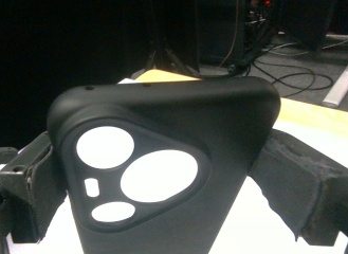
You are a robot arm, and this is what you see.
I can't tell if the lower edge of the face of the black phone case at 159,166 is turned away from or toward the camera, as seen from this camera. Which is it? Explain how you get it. Normal (right, down, forward): [0.27, 0.50, -0.83]
Result: Away
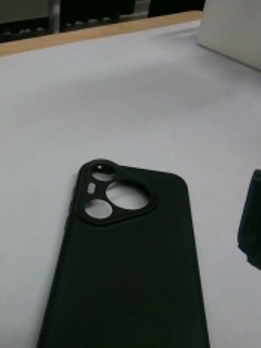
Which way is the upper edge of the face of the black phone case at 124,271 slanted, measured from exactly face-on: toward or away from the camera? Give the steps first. Normal (right, down, forward): [0.17, -0.75, -0.64]
Result: Away
